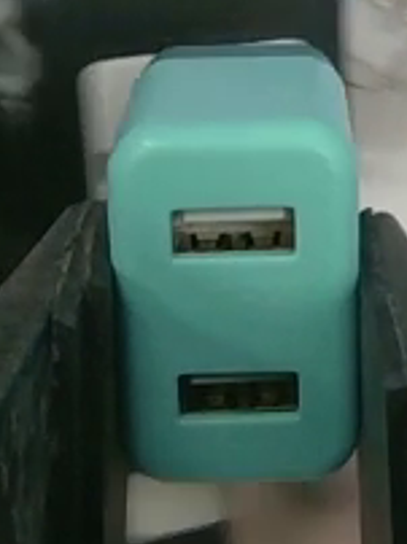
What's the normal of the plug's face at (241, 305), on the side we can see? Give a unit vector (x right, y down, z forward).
x=0.01, y=0.26, z=-0.97
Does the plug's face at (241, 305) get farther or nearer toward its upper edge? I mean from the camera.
nearer
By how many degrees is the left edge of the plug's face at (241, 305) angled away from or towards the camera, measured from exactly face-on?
towards the camera by 2 degrees
